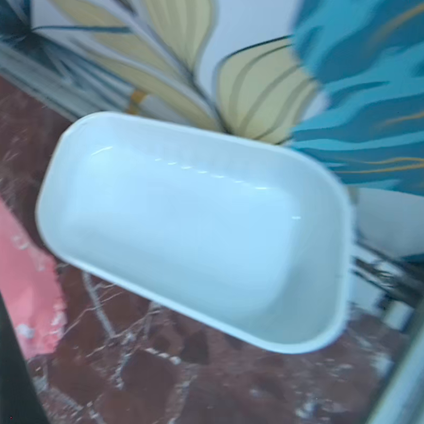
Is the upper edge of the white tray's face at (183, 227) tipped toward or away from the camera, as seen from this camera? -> away
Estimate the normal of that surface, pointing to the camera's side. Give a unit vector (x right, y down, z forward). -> (0.15, -0.28, -0.95)
